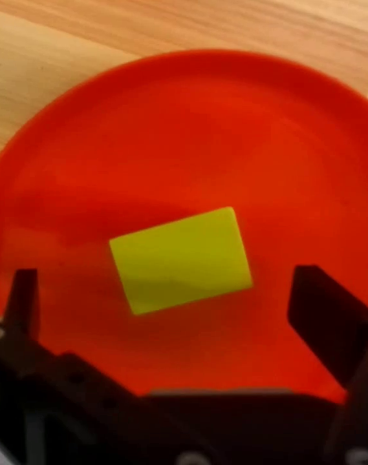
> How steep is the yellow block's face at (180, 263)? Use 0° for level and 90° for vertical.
7 degrees
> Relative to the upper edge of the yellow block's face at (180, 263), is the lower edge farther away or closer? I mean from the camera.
farther away
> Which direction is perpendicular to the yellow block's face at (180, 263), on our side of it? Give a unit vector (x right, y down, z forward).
(0.10, 0.38, -0.92)
